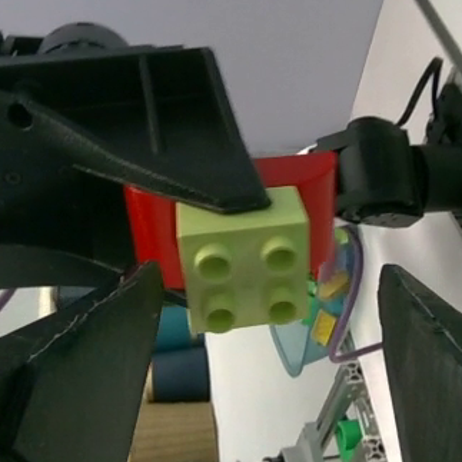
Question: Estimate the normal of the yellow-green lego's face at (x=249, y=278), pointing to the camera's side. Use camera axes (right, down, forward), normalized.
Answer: (0.04, 0.52, -0.85)

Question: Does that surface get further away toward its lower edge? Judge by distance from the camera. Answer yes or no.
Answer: Yes.

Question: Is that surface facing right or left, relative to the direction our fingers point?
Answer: Right.

